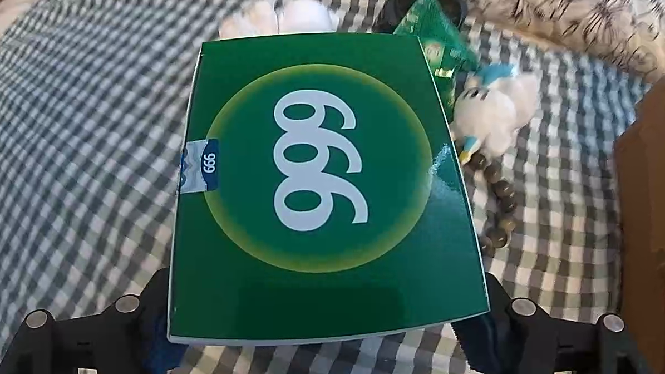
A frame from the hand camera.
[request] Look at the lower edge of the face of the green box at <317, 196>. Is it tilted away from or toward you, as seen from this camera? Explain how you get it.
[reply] Normal (right, down, forward): (0.04, -0.40, -0.92)
Result: Toward.
